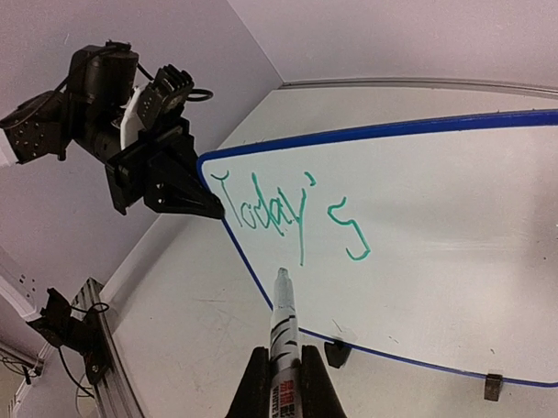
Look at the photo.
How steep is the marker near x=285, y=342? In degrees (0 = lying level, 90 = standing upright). 24°
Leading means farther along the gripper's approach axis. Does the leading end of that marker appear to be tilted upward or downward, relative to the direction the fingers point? Downward
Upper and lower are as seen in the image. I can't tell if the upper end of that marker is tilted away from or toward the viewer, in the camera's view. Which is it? Away from the viewer
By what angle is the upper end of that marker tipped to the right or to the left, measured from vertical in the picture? To the left by 2°
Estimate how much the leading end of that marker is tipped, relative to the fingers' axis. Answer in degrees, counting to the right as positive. -1
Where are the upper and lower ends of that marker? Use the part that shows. x=282, y=268 and x=287, y=417
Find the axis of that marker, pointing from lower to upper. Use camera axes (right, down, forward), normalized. (0.00, -0.30, 0.96)
